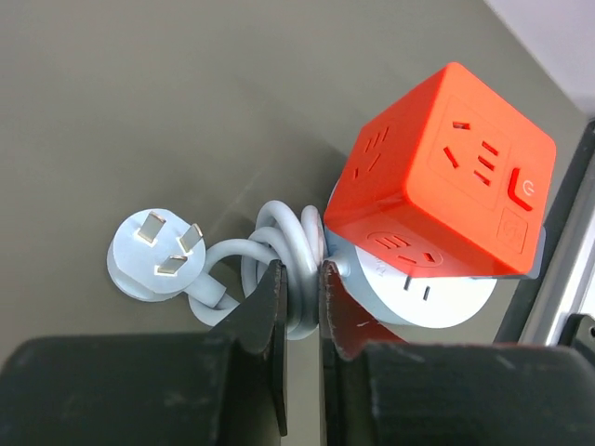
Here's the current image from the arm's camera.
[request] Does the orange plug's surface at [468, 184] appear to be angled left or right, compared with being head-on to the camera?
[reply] right
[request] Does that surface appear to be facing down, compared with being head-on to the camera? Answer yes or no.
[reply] no
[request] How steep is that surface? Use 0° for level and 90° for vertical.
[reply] 2°
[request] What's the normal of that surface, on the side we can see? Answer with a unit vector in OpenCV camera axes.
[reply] x=0.32, y=-0.13, z=-0.94
